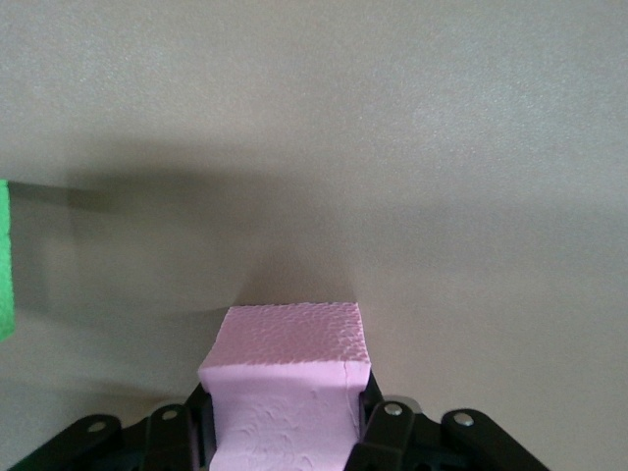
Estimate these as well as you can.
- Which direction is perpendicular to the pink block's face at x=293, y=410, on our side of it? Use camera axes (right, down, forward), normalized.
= x=-0.01, y=0.11, z=-0.99
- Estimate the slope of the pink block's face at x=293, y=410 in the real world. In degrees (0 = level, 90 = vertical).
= 6°
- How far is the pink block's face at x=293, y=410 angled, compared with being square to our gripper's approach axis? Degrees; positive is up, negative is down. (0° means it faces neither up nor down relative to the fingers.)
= 0
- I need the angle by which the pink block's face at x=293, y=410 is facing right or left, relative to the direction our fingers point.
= 1° left
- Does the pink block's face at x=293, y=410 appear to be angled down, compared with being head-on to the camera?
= Yes
